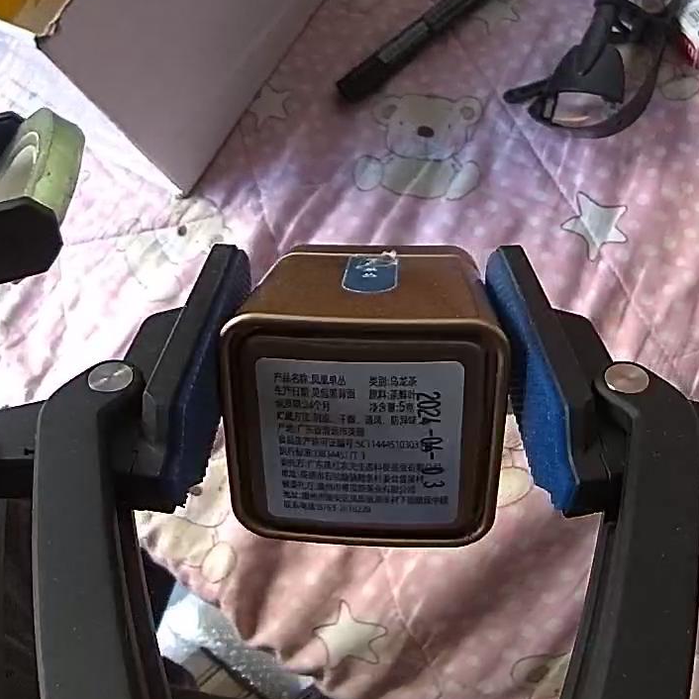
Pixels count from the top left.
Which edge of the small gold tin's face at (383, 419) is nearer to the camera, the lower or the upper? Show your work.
Normal (right, down, forward): [-0.07, 0.30, -0.95]
Result: The upper edge
